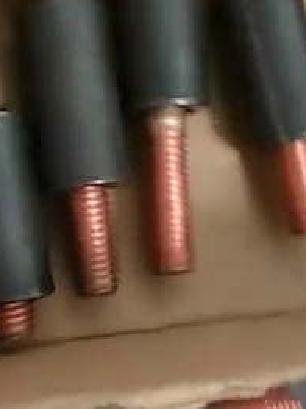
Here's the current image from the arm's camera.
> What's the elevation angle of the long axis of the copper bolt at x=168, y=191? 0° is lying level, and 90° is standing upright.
7°
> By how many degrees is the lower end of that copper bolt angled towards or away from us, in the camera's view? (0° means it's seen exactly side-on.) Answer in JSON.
{"direction": "towards", "degrees": 1}
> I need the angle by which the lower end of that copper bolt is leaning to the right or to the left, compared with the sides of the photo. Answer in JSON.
{"direction": "right", "degrees": 1}
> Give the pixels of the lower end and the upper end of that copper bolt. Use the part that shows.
x=170, y=273 and x=167, y=106
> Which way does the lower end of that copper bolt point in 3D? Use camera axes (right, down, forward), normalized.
[0.04, 1.00, 0.00]
